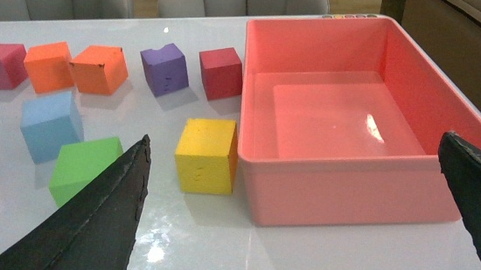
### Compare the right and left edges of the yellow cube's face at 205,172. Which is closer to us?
Right

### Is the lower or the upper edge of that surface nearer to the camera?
Upper

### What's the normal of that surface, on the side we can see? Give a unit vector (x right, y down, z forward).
[-0.14, 0.67, -0.73]

